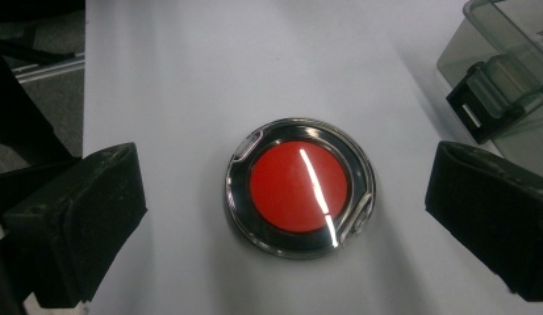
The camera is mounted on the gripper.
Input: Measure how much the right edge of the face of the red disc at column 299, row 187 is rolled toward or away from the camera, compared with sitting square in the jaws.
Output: Toward the camera by 3°
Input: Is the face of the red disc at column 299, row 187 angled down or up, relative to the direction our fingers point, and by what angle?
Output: Up by 43°
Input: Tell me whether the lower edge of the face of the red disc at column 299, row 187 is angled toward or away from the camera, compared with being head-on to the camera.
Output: Toward the camera
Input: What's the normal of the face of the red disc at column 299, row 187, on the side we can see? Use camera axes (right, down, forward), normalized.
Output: [-0.01, -0.42, -0.91]
